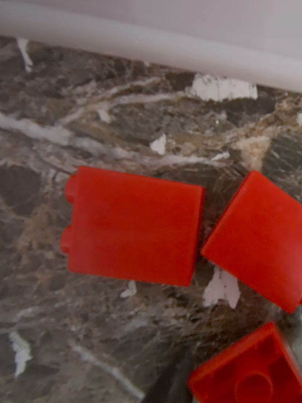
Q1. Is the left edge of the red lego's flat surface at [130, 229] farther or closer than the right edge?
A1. farther

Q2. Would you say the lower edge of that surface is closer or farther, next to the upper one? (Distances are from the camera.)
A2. farther

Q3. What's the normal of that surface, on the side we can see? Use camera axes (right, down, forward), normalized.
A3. [-0.28, 0.07, -0.96]

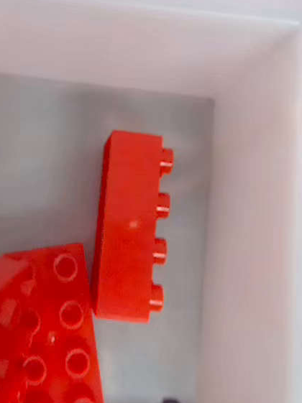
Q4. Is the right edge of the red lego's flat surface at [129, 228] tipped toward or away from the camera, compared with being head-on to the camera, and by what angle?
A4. 6 degrees away from the camera

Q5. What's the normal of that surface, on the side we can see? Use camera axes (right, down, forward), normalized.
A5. [0.15, -0.04, -0.99]

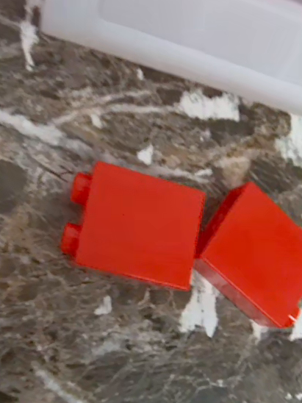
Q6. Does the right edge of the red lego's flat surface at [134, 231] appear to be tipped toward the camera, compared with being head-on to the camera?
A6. no

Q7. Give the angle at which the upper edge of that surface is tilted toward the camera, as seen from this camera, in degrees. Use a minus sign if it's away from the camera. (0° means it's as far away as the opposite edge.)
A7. -7

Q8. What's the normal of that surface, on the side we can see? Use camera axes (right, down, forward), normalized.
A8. [0.28, -0.18, -0.94]

